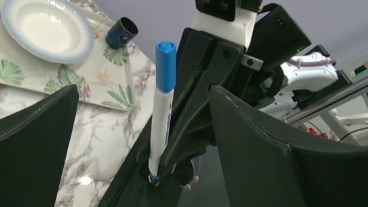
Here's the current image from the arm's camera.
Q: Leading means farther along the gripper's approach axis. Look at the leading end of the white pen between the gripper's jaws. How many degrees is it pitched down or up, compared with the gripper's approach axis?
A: Up by 72°.
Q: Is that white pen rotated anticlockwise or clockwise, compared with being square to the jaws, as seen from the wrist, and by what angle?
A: Clockwise by 4°.
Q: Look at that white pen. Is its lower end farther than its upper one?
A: Yes.
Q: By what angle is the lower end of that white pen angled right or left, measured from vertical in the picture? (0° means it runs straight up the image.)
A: Left by 6°.
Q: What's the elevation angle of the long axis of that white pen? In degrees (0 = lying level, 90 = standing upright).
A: 53°.
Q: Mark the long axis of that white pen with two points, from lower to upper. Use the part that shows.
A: x=154, y=178 and x=169, y=42
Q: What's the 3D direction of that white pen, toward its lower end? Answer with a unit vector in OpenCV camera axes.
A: [-0.13, 0.74, 0.66]
